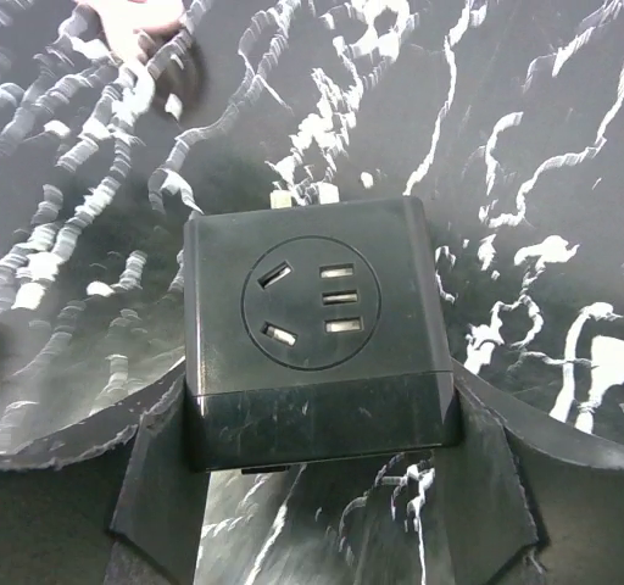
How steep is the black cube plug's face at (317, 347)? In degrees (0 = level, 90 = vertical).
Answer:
3 degrees
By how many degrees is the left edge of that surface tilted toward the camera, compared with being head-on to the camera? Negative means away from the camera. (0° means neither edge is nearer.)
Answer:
-3
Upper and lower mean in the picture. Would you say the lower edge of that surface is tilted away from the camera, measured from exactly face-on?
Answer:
no
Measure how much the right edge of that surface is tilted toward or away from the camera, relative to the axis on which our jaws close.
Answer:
toward the camera by 2 degrees
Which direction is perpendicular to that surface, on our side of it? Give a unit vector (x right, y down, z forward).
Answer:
(-0.07, -0.29, -0.96)
